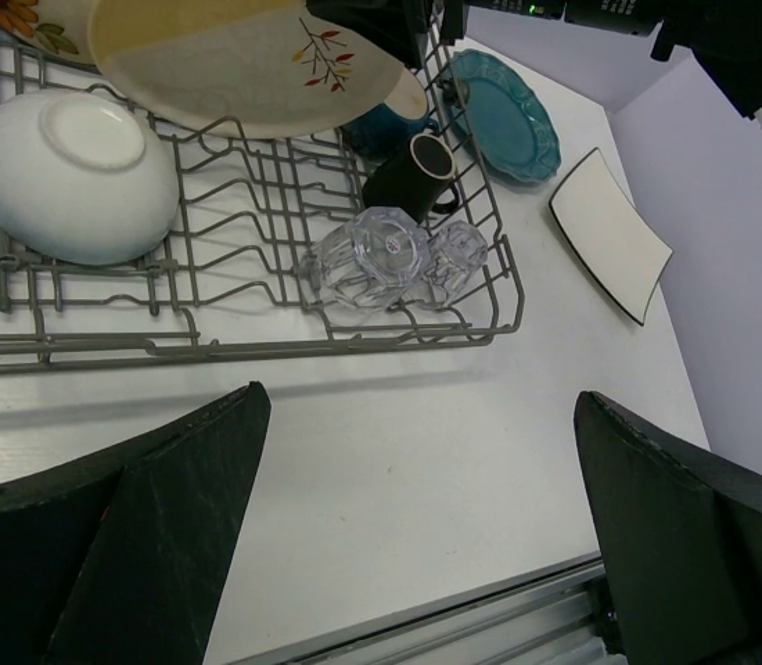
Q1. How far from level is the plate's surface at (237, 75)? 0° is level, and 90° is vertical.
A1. 70°

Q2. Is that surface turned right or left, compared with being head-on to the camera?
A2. Right

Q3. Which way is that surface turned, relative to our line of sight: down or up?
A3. Down

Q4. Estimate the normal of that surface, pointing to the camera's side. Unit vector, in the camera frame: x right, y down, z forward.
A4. [0.32, 0.77, -0.55]

